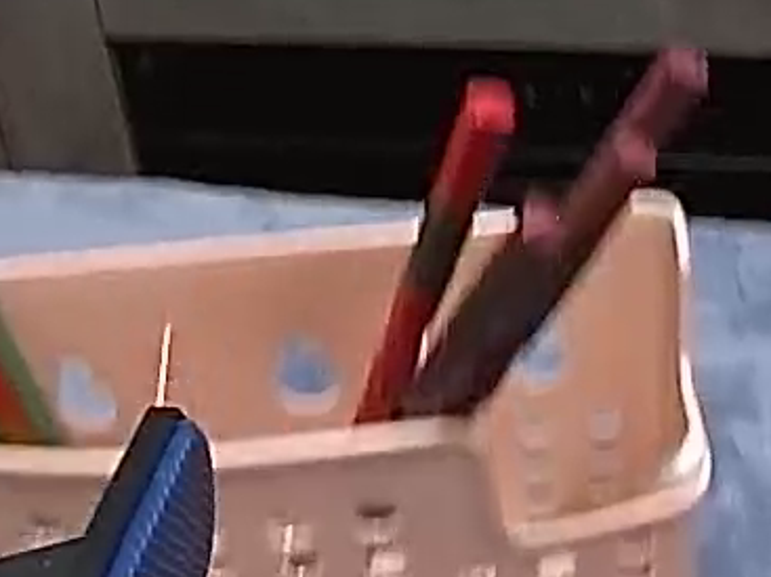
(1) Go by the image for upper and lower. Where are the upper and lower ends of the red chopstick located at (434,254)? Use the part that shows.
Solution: (500,81) and (368,427)
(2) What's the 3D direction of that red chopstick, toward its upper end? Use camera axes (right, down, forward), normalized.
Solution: [0.23, -0.65, -0.72]
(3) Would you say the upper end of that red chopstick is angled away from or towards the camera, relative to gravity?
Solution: Towards.
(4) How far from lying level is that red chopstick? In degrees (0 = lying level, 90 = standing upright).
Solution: 69 deg.
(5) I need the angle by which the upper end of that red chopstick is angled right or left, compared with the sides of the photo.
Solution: 21 deg right.
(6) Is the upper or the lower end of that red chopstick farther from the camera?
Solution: Lower.
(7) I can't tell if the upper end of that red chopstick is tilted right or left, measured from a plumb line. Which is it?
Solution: Right.
